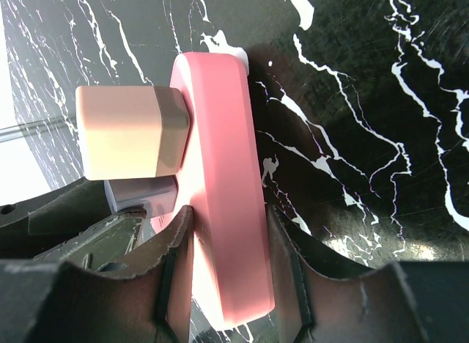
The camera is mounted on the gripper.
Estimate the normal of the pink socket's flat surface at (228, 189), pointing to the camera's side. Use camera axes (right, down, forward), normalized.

(0.25, -0.01, -0.97)

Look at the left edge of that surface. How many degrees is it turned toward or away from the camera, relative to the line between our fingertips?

15° toward

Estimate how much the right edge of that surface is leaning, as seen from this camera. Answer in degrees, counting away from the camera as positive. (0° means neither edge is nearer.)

13

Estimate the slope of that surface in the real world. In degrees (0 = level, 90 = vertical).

65°

